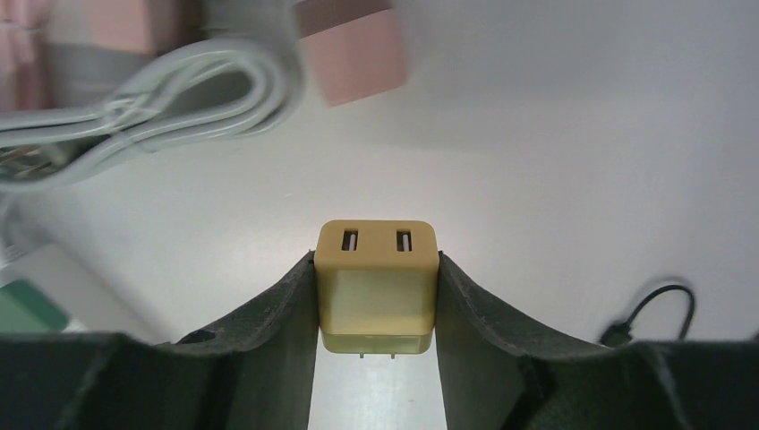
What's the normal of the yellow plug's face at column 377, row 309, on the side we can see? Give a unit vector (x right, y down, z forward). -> [-0.01, 0.45, -0.89]
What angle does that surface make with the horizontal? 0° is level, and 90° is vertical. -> 7 degrees
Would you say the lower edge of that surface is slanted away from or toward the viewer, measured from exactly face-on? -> Away from the viewer
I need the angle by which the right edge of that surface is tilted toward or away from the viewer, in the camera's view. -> Toward the viewer by 1 degree
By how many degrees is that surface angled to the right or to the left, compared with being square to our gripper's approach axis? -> 0 degrees
